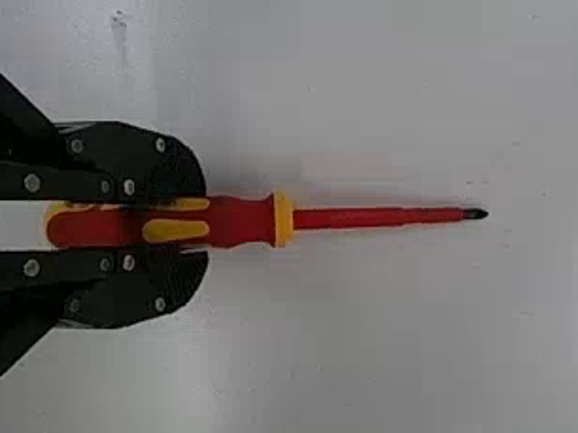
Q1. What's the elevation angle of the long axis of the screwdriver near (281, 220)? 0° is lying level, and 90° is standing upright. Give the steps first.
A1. Ends: left (46, 227); right (486, 214)
Axis, right to left (right, down, forward): [-0.99, 0.03, -0.13]
Up: [-0.03, 0.21, -0.98]
Result: 10 deg

